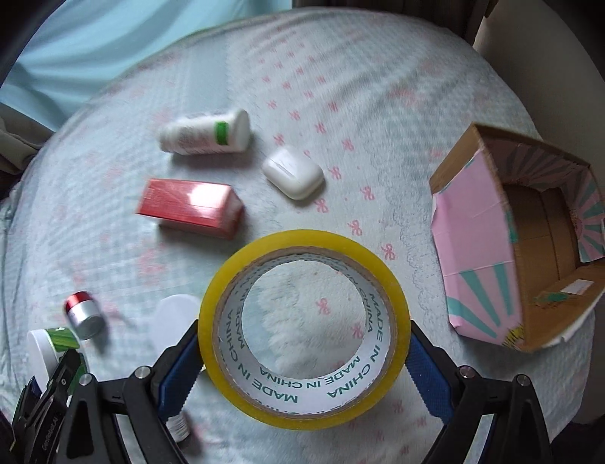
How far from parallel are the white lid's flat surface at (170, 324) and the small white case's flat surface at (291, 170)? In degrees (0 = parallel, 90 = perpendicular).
4°
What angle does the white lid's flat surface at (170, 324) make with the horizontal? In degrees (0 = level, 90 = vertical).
2°
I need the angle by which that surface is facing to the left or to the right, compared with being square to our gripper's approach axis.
Left by 2°
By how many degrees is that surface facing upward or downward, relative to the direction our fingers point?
Up by 25°
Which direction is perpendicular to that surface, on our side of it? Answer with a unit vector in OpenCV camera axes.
[-0.02, -0.28, -0.96]
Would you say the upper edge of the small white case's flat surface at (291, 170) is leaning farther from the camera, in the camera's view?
Yes
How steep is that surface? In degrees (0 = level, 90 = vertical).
4°
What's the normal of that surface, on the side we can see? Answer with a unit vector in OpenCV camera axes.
[0.00, -0.22, -0.97]
